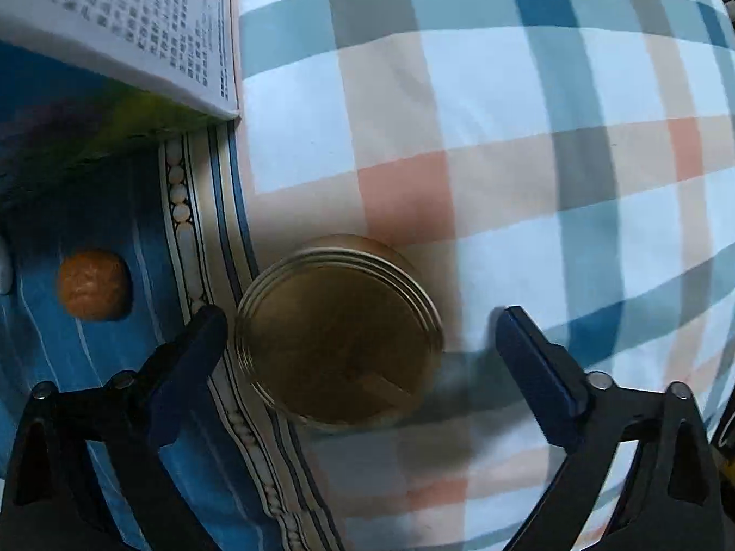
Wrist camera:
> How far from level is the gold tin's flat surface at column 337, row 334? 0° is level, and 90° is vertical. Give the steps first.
Normal (right, down, forward): x=-0.01, y=0.22, z=-0.97
Up: x=-0.04, y=0.25, z=-0.97
Result: 2 deg
